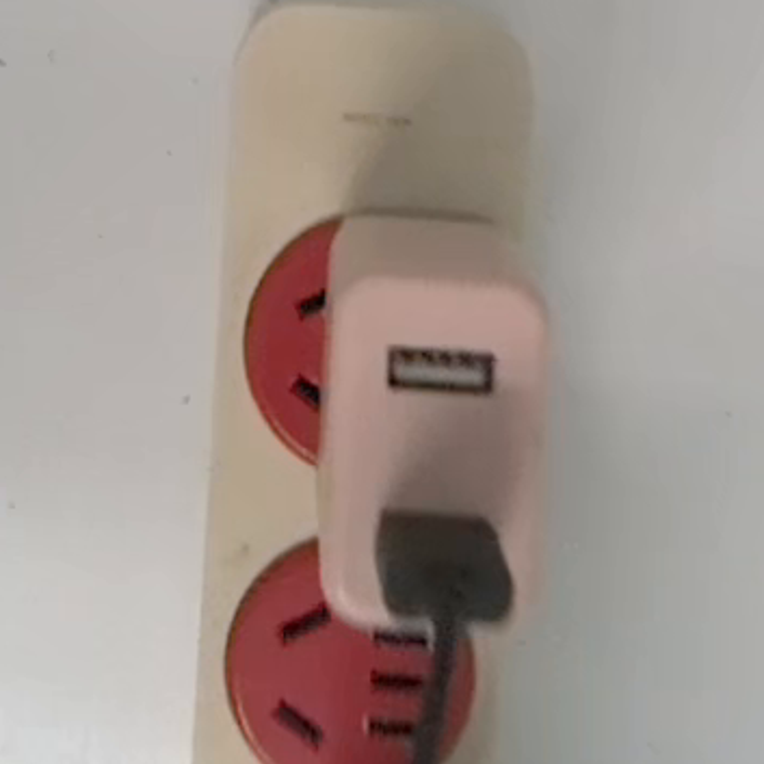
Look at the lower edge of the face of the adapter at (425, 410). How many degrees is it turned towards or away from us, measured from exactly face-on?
13° away
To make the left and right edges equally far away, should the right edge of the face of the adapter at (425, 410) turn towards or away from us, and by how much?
turn it 2° towards us
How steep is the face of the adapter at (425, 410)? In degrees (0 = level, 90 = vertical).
1°
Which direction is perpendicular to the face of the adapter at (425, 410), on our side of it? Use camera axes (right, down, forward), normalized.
x=0.00, y=0.21, z=-0.98
